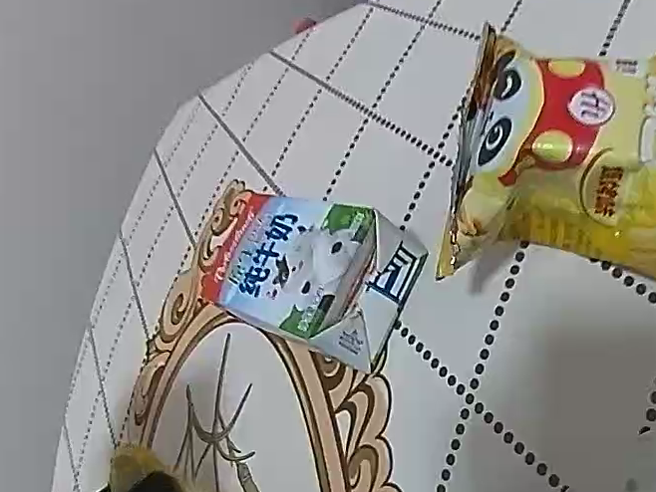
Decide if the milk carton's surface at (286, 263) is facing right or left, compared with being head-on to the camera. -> Left.
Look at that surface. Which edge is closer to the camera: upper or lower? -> The lower edge.
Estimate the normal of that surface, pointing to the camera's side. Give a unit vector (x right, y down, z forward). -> [-0.68, -0.48, -0.56]
